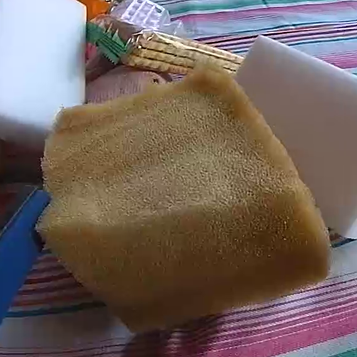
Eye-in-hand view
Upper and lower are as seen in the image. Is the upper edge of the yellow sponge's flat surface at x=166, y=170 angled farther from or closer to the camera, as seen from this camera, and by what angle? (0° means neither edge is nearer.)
41° farther from the camera.
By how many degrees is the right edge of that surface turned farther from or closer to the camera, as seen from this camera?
8° closer to the camera.
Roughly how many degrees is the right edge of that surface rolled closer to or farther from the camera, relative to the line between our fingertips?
2° closer to the camera.
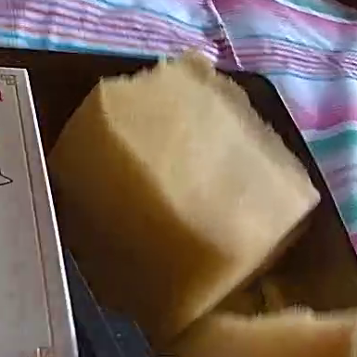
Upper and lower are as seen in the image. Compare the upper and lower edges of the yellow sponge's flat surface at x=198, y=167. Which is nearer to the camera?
The lower edge.
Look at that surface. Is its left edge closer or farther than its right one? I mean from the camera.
Closer.
